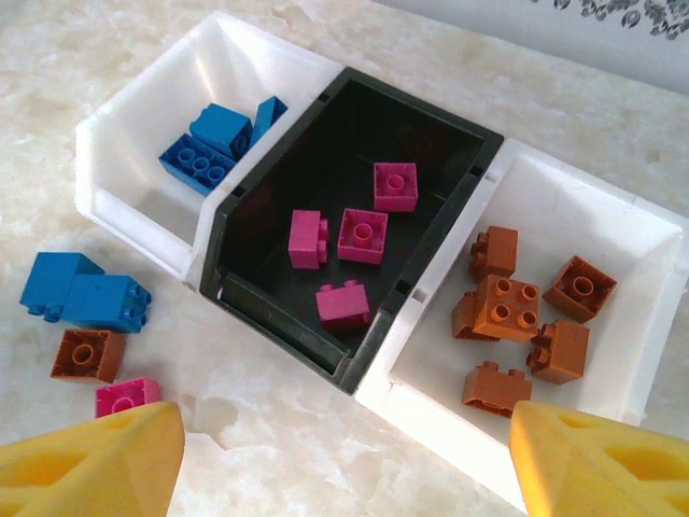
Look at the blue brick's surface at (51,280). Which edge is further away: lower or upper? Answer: upper
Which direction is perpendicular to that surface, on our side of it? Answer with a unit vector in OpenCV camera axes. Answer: (-0.03, -0.42, -0.91)
